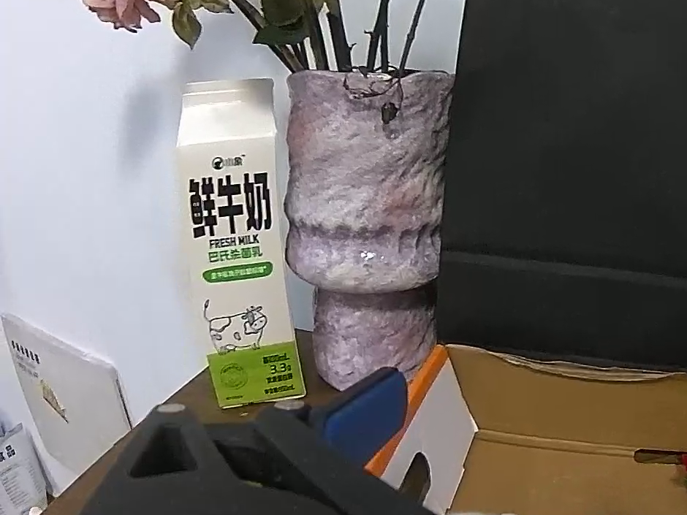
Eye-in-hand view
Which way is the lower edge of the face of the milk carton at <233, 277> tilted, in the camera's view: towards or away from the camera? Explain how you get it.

Normal (right, down, forward): x=0.17, y=0.29, z=-0.94
Result: away

